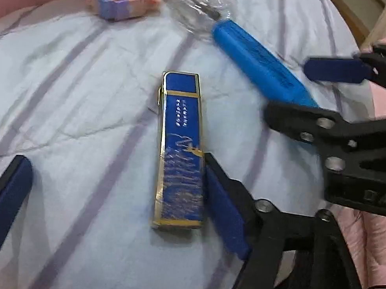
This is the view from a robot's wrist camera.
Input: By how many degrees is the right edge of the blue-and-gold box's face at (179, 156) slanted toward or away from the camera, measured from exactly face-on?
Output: away from the camera by 12 degrees
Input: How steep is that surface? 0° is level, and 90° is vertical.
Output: 1 degree
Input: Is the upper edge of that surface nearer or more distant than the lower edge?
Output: more distant
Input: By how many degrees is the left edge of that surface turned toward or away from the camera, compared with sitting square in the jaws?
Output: away from the camera by 4 degrees
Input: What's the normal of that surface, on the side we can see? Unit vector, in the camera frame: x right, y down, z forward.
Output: (0.24, -0.36, -0.90)
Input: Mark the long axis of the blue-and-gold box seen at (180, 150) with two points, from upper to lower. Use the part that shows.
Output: (179, 70) and (176, 229)
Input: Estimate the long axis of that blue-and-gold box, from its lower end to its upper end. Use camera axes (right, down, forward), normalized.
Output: (-0.03, -0.93, 0.36)
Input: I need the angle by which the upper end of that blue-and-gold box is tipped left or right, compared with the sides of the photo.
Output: right by 1 degree
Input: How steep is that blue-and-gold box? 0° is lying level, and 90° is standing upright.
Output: 0 degrees
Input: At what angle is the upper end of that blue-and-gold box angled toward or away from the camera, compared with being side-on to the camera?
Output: away from the camera by 22 degrees
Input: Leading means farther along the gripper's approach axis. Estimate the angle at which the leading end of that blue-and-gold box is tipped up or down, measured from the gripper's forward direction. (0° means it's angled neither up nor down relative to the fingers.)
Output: up by 42 degrees
